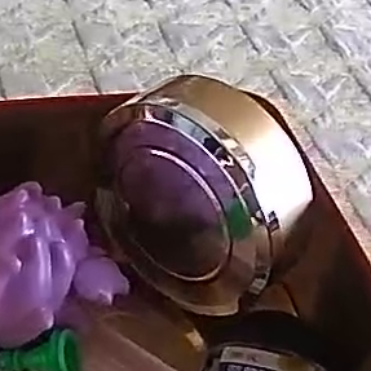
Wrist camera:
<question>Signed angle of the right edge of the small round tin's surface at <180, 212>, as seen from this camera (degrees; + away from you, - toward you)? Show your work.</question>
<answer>Normal (right, down, forward): [-0.71, 0.27, -0.65]
Result: -48</answer>
